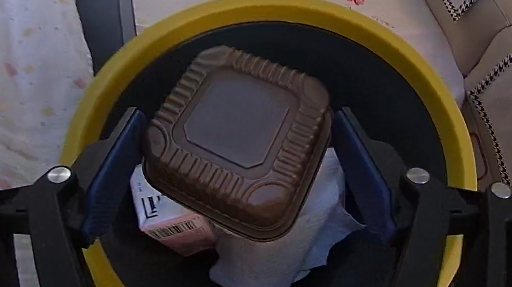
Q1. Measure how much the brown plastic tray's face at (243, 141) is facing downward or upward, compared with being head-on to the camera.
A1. up by 22°

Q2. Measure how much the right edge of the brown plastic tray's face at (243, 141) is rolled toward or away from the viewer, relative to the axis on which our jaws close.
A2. toward by 1°

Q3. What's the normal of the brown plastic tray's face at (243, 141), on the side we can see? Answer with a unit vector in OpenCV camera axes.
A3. x=0.04, y=-0.37, z=-0.93

